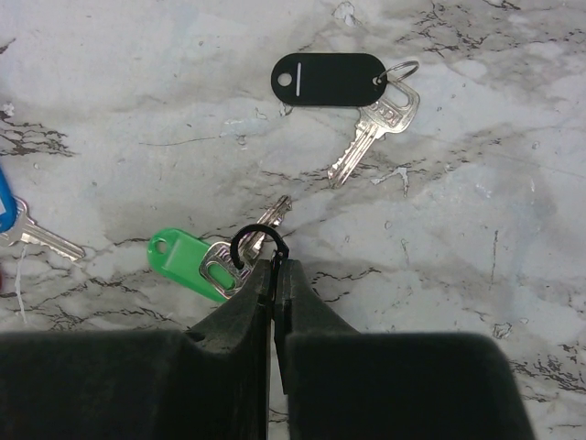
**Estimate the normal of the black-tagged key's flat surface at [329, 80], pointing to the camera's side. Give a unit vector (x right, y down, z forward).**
x=-0.12, y=0.09, z=-0.99

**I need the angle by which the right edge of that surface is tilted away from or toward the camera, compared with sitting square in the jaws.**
8 degrees toward the camera

